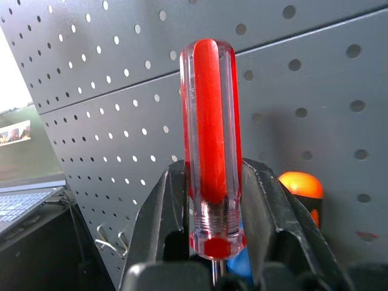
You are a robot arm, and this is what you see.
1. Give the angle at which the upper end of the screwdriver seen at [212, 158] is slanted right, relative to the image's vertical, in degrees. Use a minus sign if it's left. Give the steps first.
Ends: upper [203, 39]; lower [222, 283]
Result: -4
